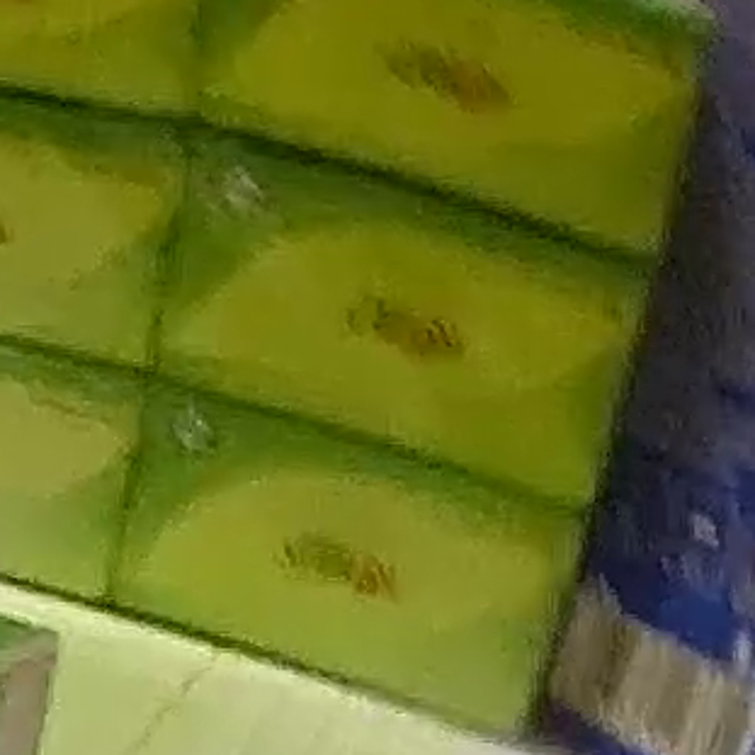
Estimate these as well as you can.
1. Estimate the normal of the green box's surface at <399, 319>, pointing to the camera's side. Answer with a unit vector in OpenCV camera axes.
x=-0.09, y=0.13, z=-0.99
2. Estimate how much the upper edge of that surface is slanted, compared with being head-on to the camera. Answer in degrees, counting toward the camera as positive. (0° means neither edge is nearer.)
6
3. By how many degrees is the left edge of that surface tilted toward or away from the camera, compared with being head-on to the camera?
away by 5 degrees
